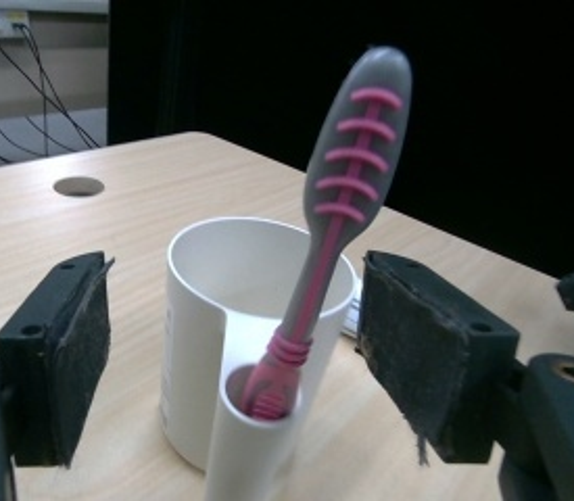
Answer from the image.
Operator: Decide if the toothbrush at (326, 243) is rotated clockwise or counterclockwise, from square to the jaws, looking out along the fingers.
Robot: Clockwise.
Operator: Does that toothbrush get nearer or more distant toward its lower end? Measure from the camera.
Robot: More distant.
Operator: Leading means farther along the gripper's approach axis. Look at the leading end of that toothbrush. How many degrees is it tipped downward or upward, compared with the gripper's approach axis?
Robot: Downward by 75°.
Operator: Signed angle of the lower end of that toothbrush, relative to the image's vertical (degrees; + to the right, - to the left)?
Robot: -21
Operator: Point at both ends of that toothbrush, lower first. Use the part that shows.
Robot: (259, 421) and (398, 49)
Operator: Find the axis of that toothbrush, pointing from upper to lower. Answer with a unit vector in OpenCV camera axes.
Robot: (-0.26, 0.83, 0.49)
